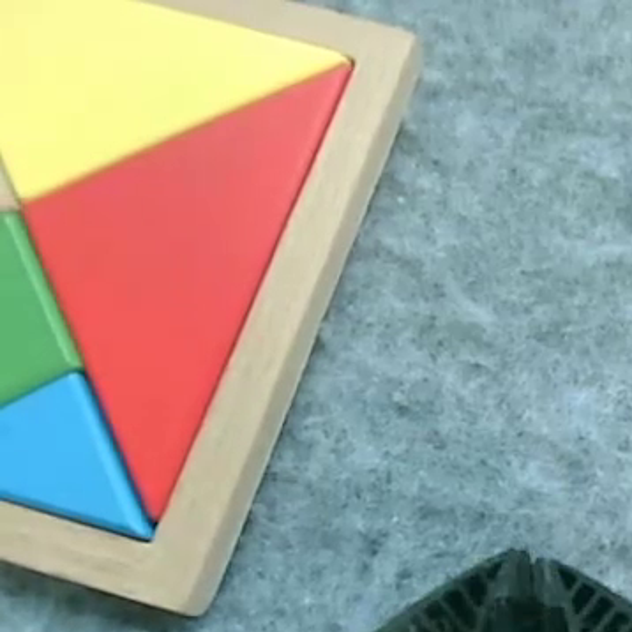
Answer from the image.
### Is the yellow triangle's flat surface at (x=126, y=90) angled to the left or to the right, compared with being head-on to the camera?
to the left

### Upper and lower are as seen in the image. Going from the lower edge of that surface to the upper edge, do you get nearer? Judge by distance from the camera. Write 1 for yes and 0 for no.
0

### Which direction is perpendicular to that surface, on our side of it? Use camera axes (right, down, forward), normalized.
x=-0.26, y=-0.36, z=-0.89

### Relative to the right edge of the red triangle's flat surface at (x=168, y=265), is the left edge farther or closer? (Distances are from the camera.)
farther

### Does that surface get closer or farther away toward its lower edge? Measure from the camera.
closer

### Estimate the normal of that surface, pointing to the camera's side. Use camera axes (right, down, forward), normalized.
x=-0.25, y=-0.35, z=-0.90

